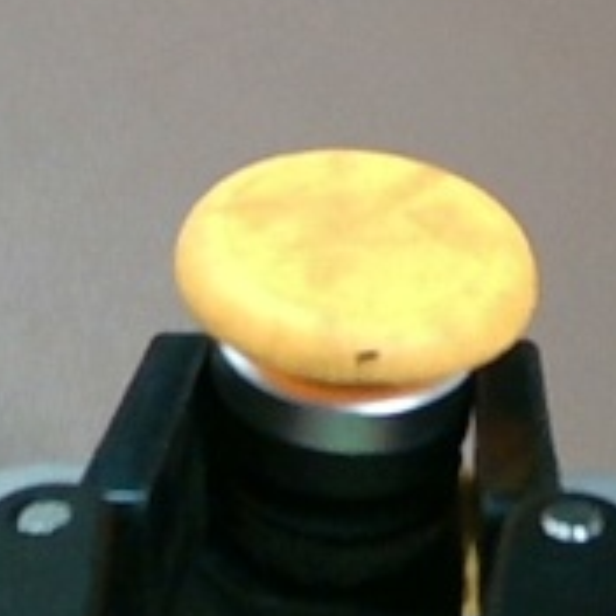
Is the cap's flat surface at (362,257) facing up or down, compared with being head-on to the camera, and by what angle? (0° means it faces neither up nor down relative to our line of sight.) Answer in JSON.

{"direction": "up", "degrees": 51}

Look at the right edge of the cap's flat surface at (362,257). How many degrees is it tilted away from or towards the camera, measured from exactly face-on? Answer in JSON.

{"direction": "away", "degrees": 3}

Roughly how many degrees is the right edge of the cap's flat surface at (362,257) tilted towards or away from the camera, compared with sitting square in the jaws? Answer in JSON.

{"direction": "away", "degrees": 5}

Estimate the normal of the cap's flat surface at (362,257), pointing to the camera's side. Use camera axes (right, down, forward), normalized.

x=0.01, y=-0.76, z=-0.65

